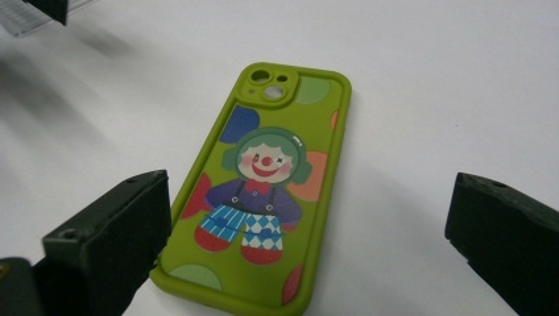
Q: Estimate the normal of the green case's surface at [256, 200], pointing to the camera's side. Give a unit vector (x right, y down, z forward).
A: [-0.06, -0.55, -0.83]
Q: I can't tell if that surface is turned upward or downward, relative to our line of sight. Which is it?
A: up
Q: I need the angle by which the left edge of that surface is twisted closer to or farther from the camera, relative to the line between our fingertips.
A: 4° farther
